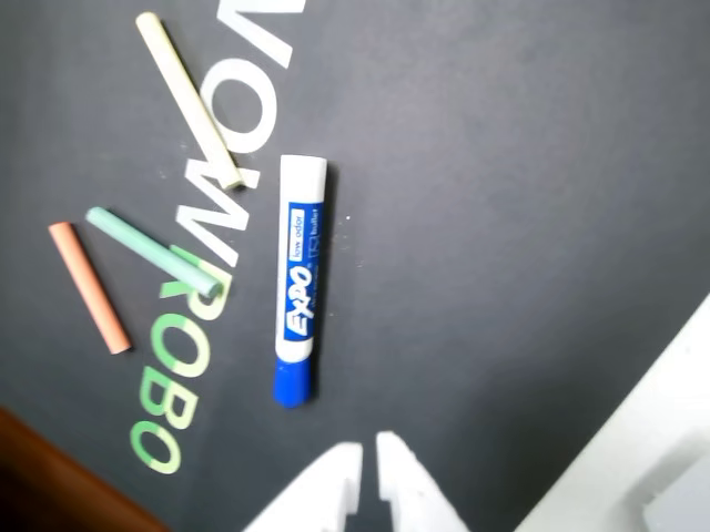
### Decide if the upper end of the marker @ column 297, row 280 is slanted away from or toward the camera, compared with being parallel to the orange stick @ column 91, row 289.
toward

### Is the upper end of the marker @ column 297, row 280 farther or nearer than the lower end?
nearer

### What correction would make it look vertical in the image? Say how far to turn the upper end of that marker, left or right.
turn it left by 3 degrees

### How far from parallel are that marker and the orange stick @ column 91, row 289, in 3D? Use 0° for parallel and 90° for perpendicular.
28 degrees

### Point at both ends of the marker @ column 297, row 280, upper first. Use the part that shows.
column 303, row 155 and column 291, row 407

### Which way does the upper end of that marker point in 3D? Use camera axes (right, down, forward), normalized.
x=0.09, y=-0.95, z=-0.31

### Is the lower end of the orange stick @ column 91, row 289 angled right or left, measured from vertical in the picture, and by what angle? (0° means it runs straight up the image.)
right by 27 degrees

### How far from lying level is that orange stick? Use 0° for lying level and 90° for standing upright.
0 degrees

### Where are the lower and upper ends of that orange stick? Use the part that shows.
column 122, row 351 and column 58, row 223

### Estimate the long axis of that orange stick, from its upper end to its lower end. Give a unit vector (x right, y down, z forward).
x=0.36, y=0.92, z=0.14

